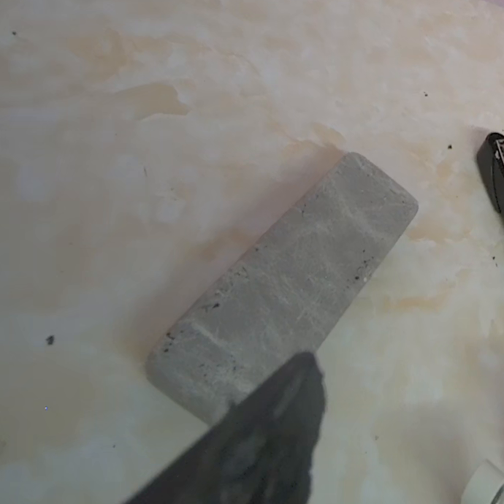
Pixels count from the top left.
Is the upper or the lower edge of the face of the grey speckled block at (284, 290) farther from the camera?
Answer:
The upper edge.
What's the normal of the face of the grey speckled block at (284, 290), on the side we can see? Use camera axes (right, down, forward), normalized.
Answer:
[0.11, -0.38, -0.92]
